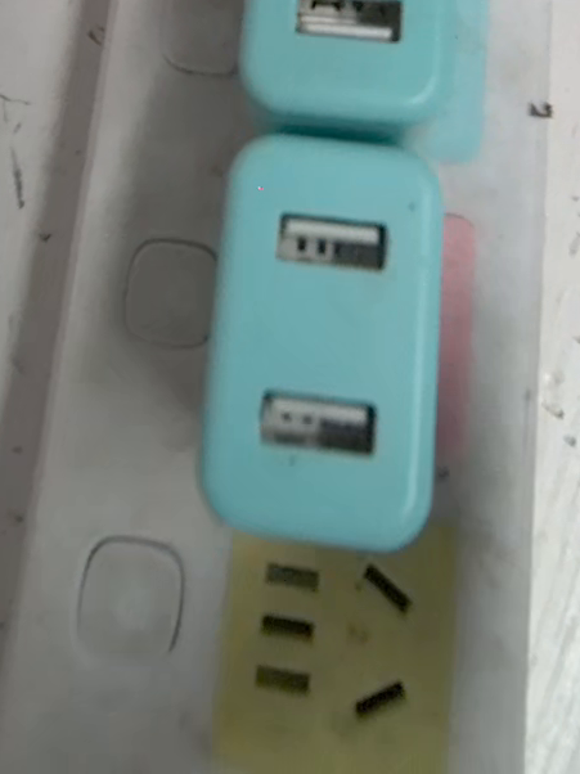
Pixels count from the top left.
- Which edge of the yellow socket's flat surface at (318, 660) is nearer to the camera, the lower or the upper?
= the upper edge
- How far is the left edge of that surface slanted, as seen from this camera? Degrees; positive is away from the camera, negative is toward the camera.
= 0
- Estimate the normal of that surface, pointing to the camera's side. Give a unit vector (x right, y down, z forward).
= x=-0.02, y=0.14, z=-0.99
